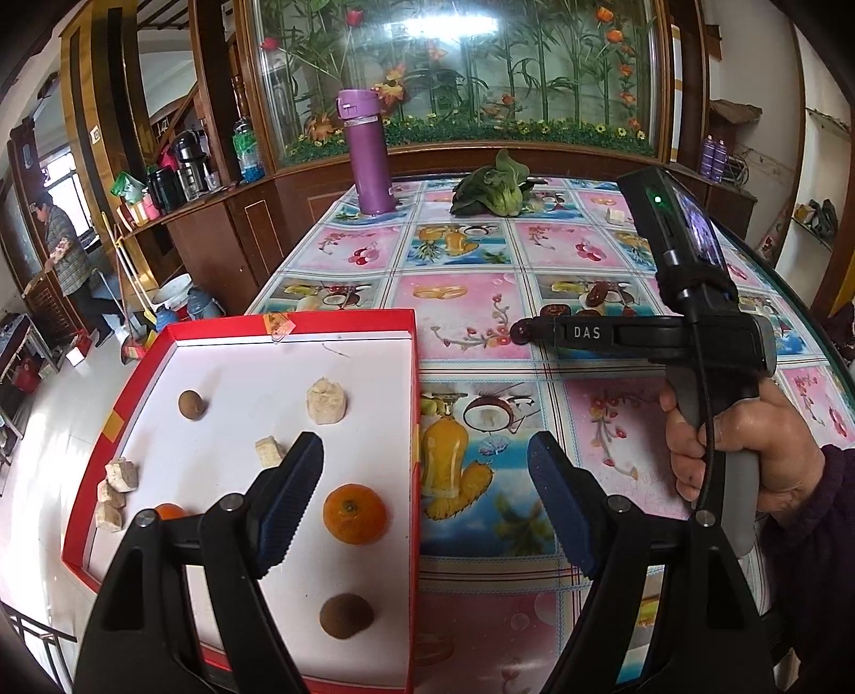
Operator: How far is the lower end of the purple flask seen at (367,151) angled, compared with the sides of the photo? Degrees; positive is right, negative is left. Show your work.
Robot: Ends: lower (380,216); upper (354,87)
Result: 11
